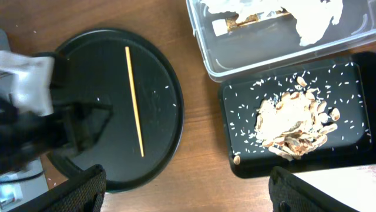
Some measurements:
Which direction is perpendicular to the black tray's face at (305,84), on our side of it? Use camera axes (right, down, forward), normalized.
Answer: x=-0.17, y=0.03, z=-0.99
